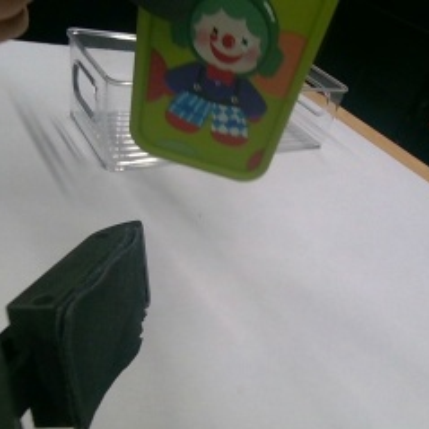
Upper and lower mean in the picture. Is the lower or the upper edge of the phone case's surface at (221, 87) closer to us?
the upper edge

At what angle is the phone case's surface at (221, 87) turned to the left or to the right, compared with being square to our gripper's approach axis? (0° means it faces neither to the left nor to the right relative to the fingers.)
to the left by 5 deg

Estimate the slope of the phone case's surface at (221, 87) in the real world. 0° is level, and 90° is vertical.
83 deg

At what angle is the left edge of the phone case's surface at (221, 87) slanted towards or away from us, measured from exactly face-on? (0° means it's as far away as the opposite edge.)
away from us by 12 deg

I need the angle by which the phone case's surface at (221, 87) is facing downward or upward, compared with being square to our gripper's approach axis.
downward by 25 deg

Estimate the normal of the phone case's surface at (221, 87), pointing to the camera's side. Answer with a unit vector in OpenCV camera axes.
(-0.19, 0.67, -0.72)

